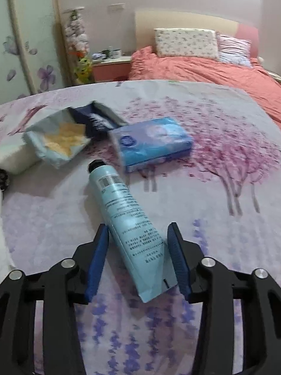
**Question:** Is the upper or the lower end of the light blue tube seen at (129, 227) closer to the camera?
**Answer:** lower

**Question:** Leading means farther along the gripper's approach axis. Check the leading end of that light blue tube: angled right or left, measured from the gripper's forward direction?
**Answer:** left

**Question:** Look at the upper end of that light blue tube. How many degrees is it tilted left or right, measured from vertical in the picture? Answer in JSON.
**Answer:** {"direction": "left", "degrees": 28}

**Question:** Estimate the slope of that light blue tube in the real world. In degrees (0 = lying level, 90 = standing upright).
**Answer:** 5°

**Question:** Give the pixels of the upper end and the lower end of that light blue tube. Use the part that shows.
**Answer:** (95, 160) and (165, 292)

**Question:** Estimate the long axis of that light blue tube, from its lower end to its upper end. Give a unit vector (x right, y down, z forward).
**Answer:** [-0.46, -0.74, 0.49]

